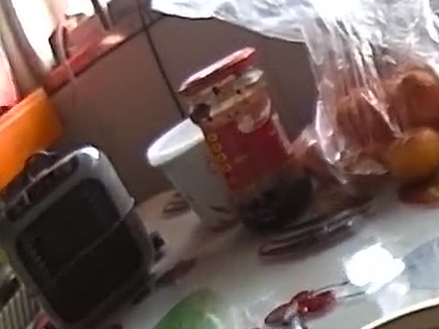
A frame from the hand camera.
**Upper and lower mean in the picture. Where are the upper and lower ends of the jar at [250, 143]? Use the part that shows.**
[216, 62] and [287, 224]

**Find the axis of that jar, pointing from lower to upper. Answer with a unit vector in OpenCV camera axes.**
(-0.46, -0.86, -0.24)

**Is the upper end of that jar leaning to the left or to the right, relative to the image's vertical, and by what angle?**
24° left

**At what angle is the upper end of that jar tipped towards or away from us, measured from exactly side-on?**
14° towards

